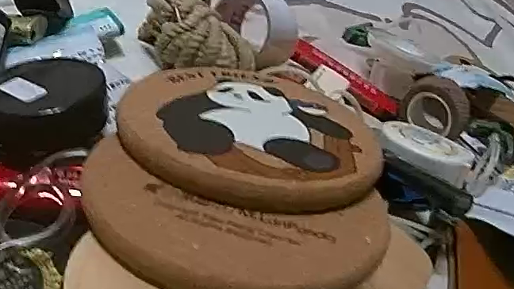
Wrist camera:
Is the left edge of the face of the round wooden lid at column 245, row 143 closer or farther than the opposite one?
closer
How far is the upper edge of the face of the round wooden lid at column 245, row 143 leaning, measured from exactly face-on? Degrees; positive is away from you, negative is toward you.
58
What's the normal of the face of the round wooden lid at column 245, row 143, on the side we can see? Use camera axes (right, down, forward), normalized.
(0.25, -0.82, -0.51)
